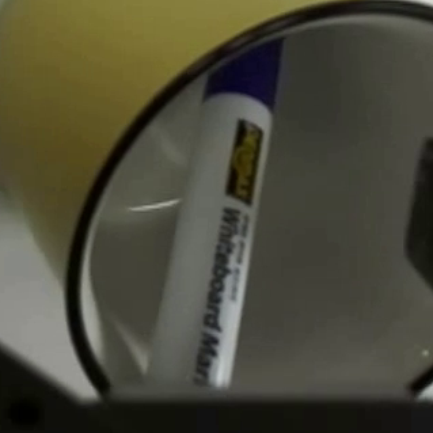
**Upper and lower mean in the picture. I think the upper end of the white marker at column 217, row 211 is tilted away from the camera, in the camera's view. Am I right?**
yes

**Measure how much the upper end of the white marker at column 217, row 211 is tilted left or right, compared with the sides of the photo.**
10 deg right

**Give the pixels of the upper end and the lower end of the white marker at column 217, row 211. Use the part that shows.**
column 250, row 36 and column 184, row 392

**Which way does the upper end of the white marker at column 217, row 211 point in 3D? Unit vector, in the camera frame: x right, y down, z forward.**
x=0.17, y=-0.86, z=0.47

